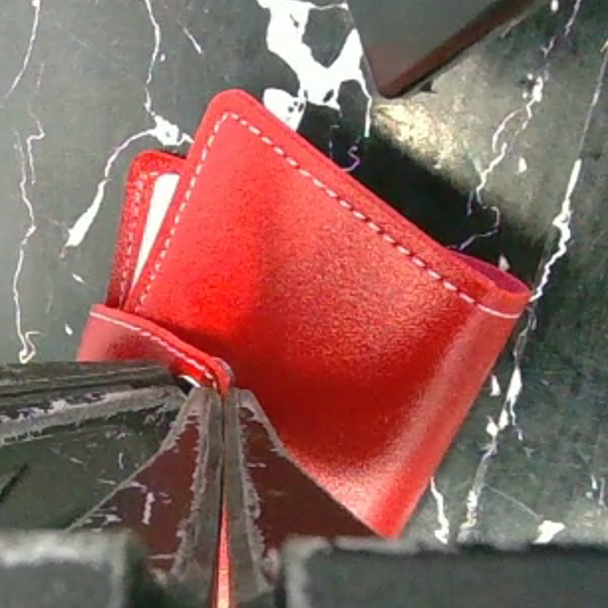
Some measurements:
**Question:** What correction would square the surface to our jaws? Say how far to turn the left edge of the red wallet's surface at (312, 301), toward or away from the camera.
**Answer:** turn it 34 degrees toward the camera

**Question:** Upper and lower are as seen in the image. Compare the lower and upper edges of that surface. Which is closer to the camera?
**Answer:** upper

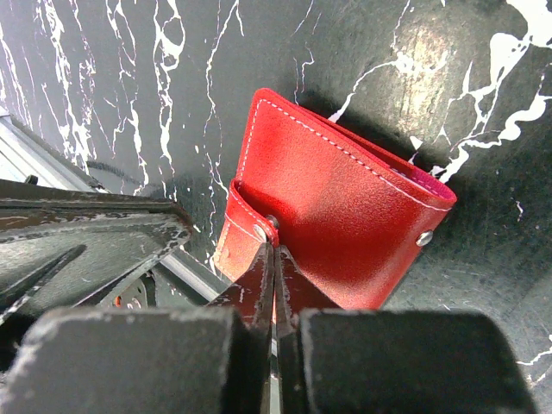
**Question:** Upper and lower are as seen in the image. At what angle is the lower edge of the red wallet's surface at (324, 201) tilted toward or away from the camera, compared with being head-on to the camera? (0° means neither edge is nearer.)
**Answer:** 22 degrees away

